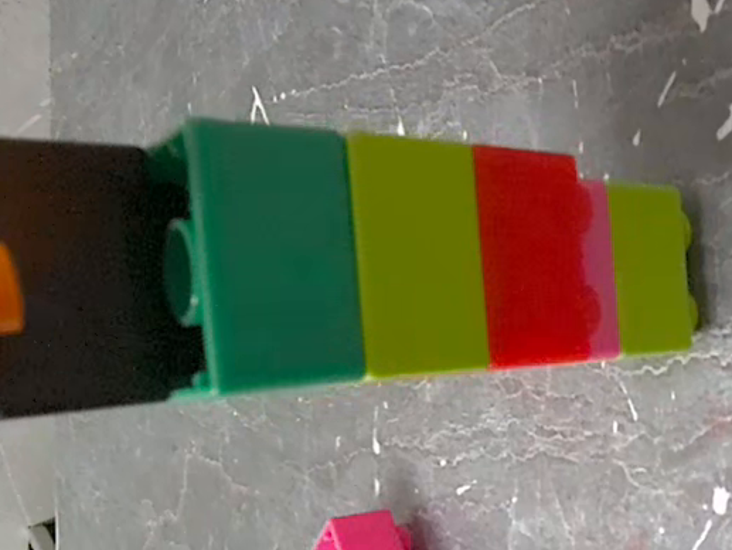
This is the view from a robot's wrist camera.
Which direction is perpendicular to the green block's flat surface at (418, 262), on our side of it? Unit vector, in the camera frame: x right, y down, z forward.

[0.45, -0.16, -0.88]

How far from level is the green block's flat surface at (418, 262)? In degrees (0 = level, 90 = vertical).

88°.

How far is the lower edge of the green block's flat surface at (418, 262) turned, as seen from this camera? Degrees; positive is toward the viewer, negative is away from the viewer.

11

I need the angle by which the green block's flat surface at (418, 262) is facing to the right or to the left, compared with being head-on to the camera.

30° right.

